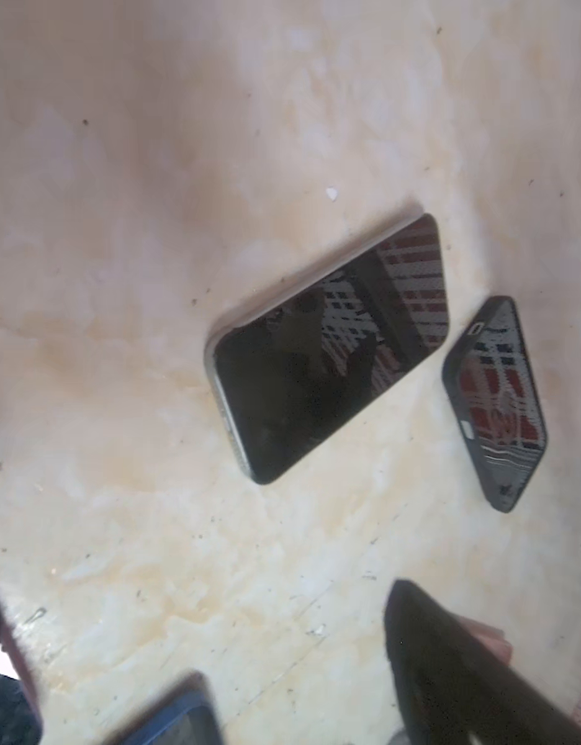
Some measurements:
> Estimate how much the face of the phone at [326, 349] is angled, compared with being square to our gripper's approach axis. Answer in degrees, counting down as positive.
-16
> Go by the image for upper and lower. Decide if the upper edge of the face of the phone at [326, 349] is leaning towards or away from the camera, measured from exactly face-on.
Towards the camera
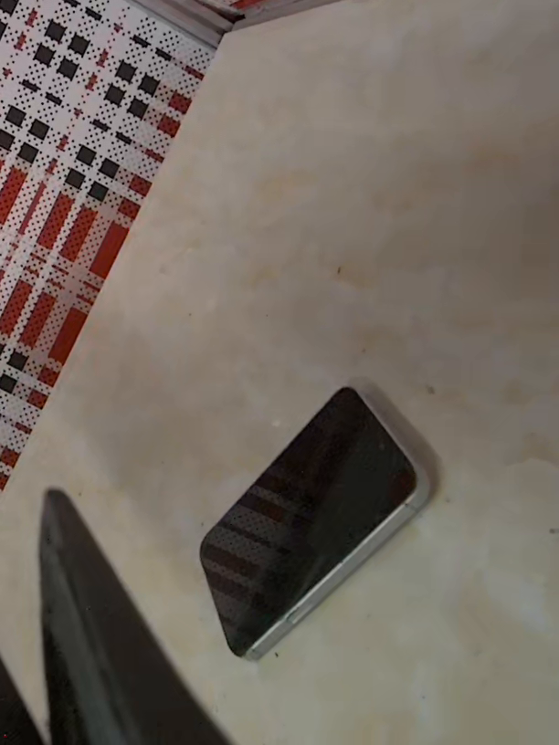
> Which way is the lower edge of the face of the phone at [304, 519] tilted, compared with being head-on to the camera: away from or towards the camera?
Towards the camera
